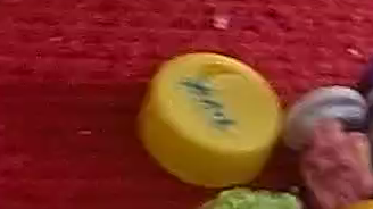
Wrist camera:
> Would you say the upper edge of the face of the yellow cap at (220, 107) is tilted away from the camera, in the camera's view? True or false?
True
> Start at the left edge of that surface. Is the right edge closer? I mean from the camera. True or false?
False
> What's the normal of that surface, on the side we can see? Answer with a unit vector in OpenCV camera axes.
(0.27, -0.65, -0.71)
